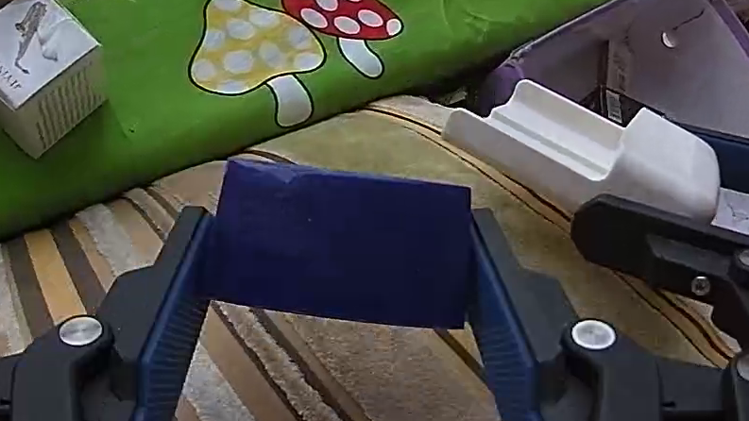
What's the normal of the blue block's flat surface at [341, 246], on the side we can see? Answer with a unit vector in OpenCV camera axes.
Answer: x=0.05, y=0.00, z=-1.00
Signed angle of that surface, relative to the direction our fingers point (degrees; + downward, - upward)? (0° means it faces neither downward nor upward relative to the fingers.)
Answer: -29
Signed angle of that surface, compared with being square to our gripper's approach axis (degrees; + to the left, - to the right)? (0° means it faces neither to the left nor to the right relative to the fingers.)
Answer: 2
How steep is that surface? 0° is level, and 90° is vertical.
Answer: 27 degrees
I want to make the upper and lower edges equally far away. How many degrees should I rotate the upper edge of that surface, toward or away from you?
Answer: turn it away from me by 4 degrees
